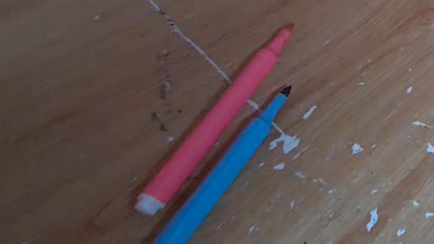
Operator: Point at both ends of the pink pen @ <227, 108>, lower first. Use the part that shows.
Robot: <142, 214> and <293, 26>
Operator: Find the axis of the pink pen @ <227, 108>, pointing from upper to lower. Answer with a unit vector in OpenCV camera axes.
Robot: x=-0.55, y=0.79, z=-0.27
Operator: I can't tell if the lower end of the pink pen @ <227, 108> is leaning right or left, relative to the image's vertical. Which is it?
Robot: Left.
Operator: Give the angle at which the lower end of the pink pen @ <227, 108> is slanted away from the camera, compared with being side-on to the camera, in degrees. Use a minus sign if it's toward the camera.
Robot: -17
